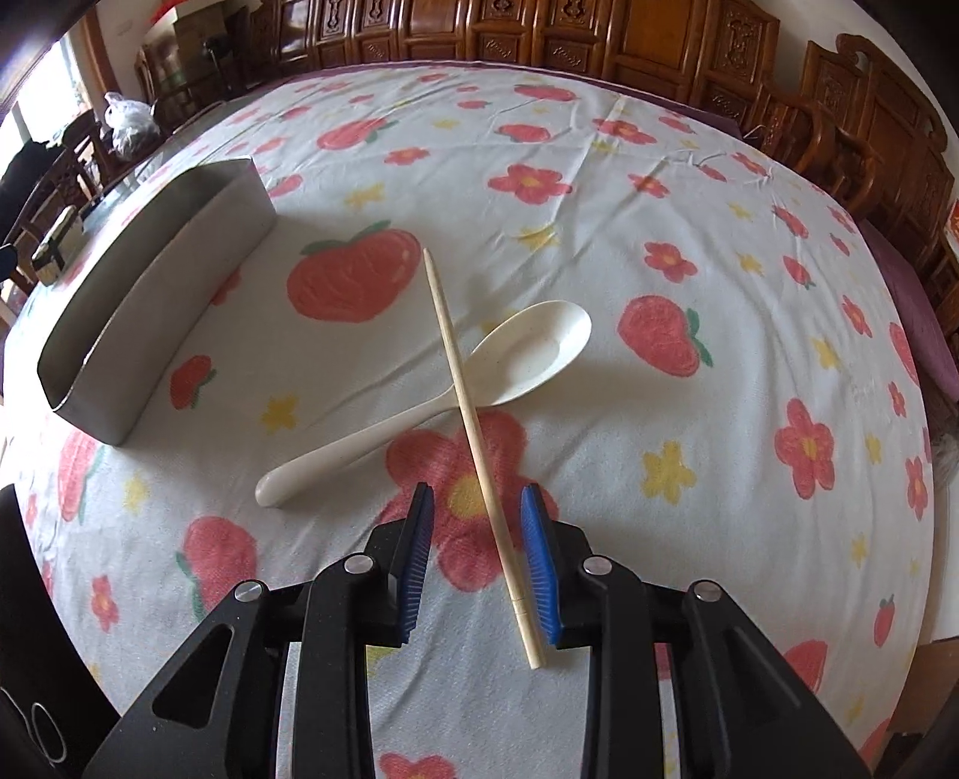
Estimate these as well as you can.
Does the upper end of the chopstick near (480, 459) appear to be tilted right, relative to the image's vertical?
no
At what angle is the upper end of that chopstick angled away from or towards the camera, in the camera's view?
away from the camera by 23 deg
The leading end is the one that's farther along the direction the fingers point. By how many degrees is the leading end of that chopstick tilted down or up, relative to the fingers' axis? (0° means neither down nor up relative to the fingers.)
up by 50 deg
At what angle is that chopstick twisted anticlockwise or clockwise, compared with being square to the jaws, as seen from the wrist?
anticlockwise by 18 deg
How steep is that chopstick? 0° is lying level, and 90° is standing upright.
0 deg
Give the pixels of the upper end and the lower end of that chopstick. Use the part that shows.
(425, 247) and (538, 668)
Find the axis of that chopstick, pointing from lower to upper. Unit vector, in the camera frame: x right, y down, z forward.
[-0.25, -0.86, 0.45]
